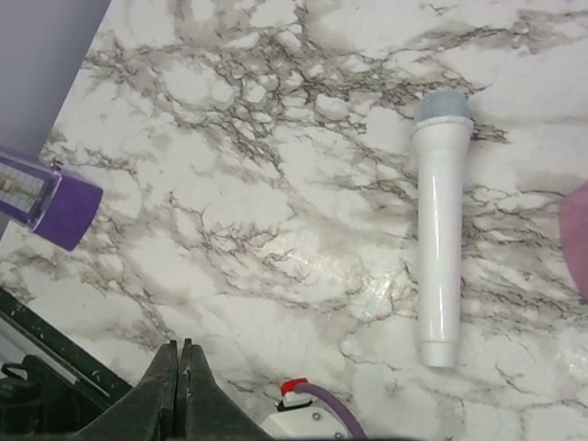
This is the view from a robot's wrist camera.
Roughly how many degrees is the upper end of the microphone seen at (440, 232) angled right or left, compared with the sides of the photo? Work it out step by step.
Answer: Ends: upper (443, 90); lower (436, 366)
Result: Right by 1°
